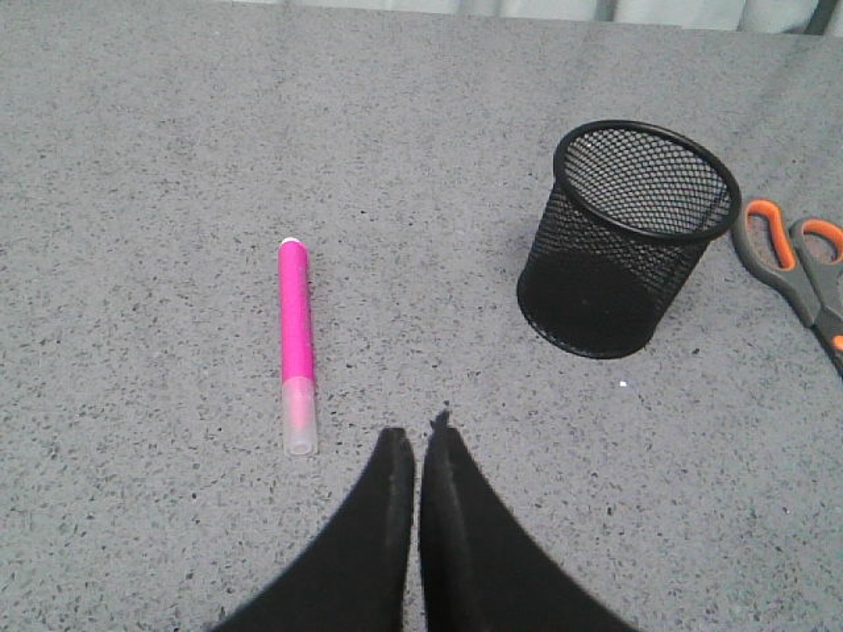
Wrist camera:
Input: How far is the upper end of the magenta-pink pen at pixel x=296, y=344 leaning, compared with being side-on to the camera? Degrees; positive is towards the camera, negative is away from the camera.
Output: -36
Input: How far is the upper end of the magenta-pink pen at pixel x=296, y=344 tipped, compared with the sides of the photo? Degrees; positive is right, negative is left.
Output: -2
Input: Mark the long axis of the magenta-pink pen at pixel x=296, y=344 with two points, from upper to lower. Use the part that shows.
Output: x=293, y=237 and x=299, y=455
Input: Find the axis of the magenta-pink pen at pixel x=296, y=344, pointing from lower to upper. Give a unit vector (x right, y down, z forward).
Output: [-0.15, -0.79, 0.59]
